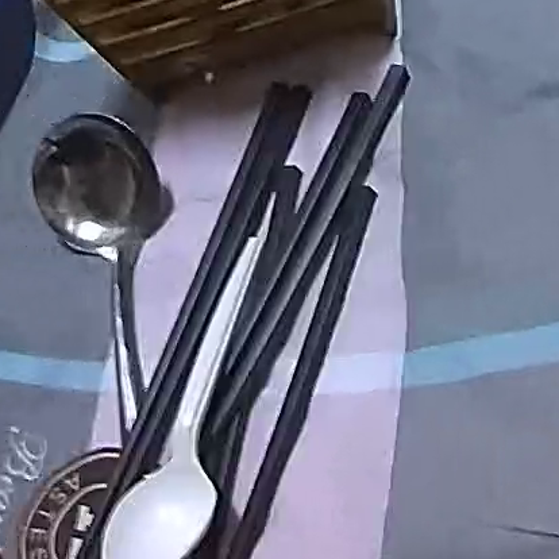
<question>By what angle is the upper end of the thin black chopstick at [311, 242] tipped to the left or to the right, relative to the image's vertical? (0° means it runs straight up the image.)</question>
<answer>Right by 26 degrees</answer>
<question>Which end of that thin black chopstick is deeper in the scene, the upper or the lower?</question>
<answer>Upper</answer>
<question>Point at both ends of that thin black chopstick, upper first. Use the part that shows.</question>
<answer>[395, 63] and [221, 416]</answer>
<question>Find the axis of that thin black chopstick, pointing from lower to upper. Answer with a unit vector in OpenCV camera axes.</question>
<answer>[0.42, -0.88, 0.21]</answer>
